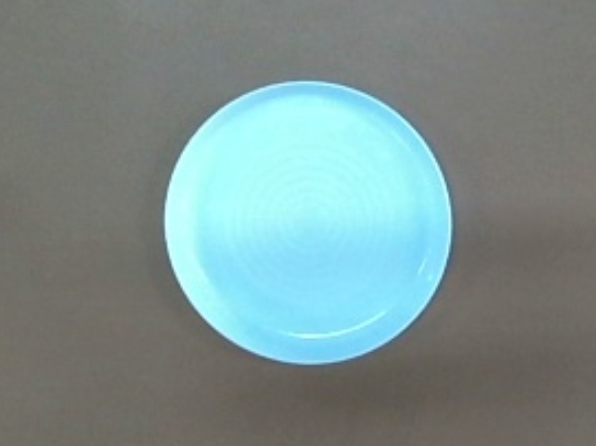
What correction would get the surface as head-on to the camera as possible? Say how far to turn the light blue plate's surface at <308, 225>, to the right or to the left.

turn it 4 deg right

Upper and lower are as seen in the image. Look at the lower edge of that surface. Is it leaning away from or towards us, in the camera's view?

away

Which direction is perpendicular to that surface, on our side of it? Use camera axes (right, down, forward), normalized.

(-0.08, 0.18, -0.98)

